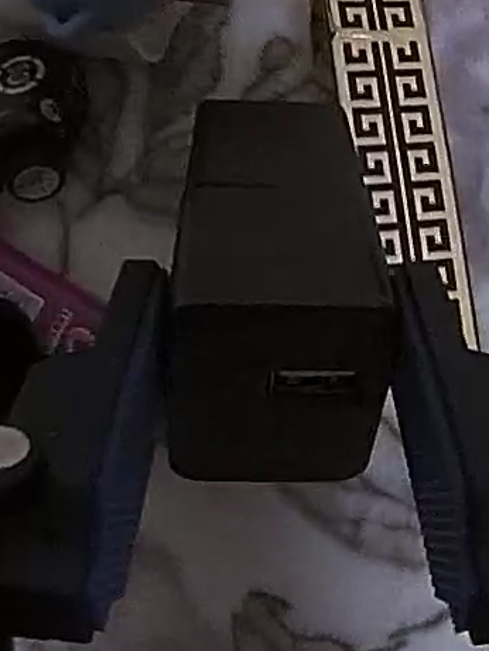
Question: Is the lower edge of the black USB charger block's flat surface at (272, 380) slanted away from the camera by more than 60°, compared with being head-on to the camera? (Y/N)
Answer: N

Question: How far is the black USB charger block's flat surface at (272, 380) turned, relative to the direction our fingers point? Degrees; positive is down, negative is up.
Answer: 14

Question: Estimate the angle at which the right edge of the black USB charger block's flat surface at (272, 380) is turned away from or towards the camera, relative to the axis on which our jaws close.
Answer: 4° away

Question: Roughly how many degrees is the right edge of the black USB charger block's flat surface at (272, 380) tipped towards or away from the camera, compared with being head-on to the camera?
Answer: 6° away

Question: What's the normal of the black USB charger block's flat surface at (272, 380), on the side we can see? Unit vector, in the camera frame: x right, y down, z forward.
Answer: x=0.04, y=0.73, z=-0.68

